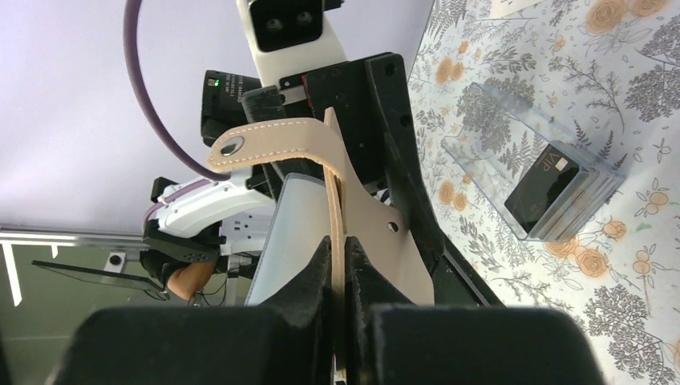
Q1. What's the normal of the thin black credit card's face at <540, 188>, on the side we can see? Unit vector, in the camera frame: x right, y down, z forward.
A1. [-0.93, -0.12, -0.34]

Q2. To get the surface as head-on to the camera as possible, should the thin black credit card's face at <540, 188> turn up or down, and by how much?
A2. turn it 9 deg down

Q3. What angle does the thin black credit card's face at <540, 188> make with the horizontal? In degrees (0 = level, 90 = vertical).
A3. 1 deg

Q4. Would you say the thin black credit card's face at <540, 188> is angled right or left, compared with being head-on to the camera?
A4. left

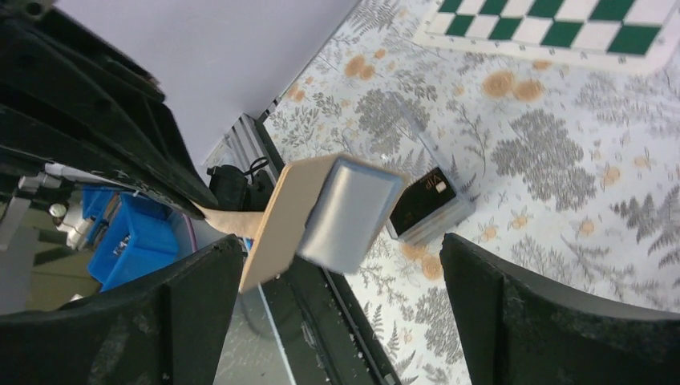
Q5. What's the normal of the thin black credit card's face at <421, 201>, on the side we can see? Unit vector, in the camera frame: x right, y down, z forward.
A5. [-0.61, -0.32, -0.72]

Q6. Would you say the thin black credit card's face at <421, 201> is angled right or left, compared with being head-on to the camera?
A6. left

